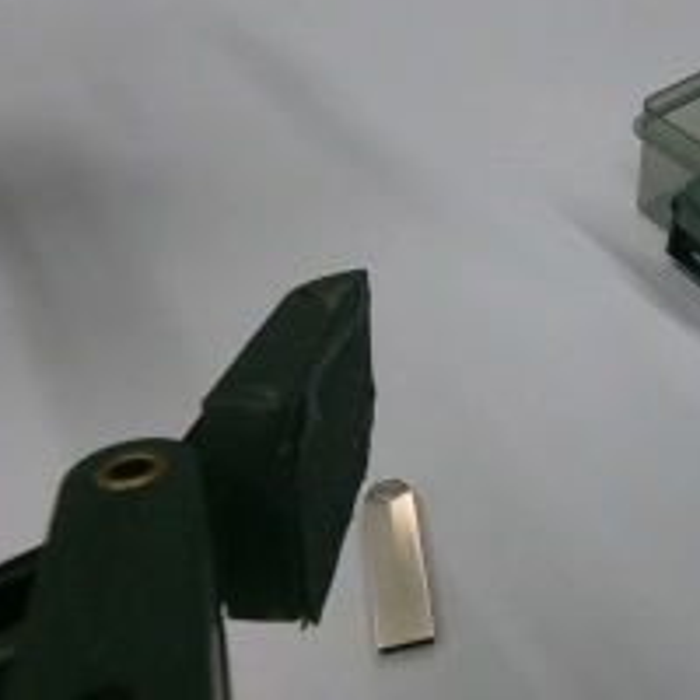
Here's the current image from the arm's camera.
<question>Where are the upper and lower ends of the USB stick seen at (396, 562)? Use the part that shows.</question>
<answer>(388, 482) and (405, 648)</answer>
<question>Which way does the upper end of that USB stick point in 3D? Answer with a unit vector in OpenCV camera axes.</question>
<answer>[-0.06, -0.77, 0.63]</answer>
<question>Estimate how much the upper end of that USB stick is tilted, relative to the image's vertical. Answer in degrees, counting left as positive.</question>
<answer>6</answer>
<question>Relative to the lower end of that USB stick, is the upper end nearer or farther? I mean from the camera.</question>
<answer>Farther.</answer>
